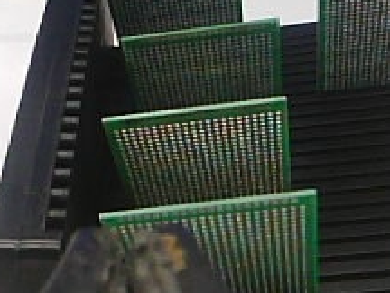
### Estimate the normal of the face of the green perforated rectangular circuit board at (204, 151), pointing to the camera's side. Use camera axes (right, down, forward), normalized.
(0.13, 0.76, -0.64)

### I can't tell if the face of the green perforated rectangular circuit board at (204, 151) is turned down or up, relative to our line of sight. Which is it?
Down

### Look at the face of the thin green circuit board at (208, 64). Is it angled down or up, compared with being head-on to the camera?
Down

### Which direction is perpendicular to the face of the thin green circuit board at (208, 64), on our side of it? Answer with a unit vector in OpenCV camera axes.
(0.12, 0.75, -0.65)

